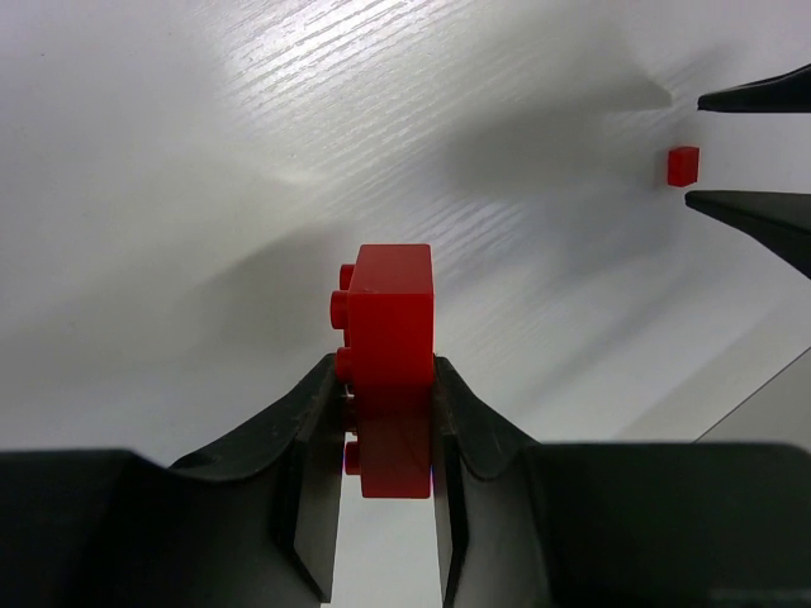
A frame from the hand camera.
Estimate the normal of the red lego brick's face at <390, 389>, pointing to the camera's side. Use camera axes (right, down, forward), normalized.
x=0.00, y=0.40, z=-0.92

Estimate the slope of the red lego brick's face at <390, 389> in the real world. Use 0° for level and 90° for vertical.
22 deg

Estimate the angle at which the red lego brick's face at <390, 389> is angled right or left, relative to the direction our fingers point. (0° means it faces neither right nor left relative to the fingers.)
0 deg

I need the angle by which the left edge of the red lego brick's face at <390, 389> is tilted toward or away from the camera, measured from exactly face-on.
2 deg away from the camera

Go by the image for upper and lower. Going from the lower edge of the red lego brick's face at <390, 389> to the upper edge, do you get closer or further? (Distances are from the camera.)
closer

